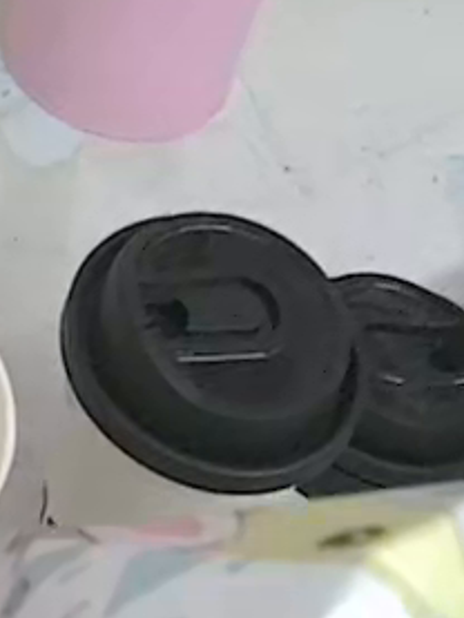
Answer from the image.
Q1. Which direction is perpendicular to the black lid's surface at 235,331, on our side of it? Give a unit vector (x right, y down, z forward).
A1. (0.31, -0.60, -0.73)

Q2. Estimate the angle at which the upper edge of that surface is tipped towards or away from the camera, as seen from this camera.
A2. 39 deg away from the camera.

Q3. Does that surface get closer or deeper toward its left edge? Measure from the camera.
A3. Closer.

